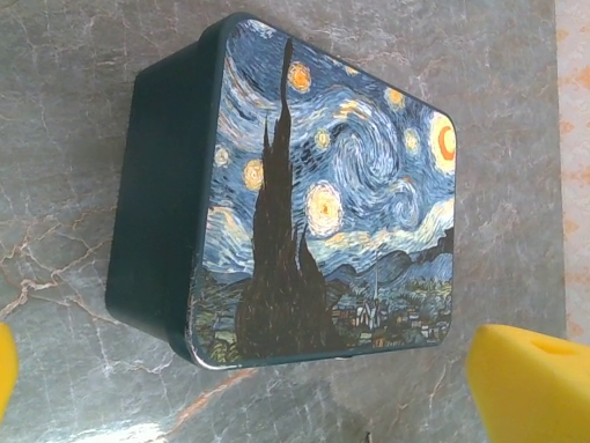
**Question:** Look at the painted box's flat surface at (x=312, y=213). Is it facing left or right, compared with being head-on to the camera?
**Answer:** right

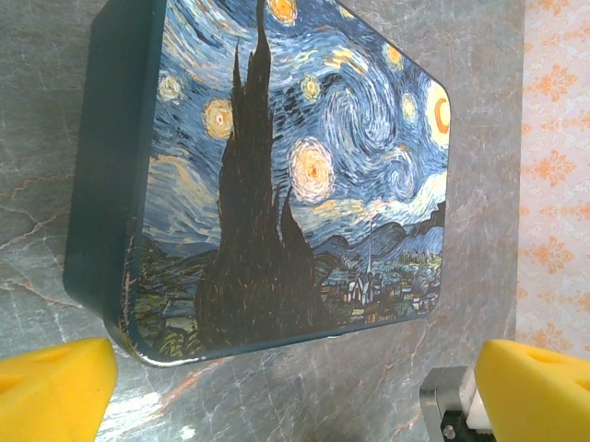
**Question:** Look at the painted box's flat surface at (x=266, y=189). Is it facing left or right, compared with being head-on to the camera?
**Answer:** right

